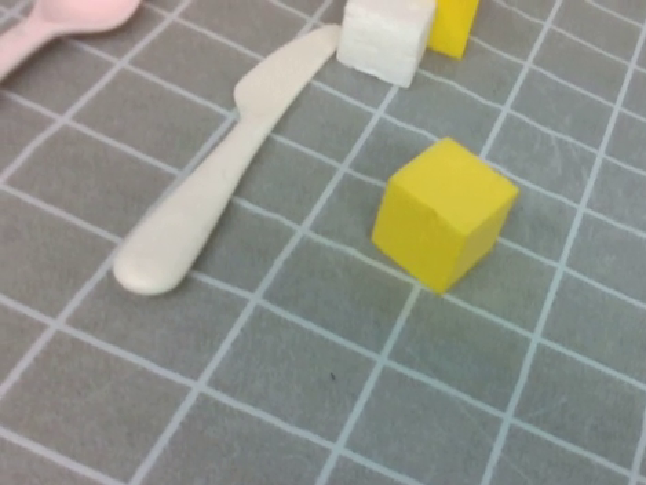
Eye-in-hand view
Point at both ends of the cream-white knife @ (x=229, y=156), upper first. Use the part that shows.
(x=323, y=14) and (x=136, y=295)
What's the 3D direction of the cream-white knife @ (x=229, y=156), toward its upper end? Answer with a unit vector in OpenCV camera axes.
(0.32, -0.64, 0.69)
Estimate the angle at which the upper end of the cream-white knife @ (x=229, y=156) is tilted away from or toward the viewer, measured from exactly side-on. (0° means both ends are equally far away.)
Away by 48 degrees
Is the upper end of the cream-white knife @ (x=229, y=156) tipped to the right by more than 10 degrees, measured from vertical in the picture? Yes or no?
Yes
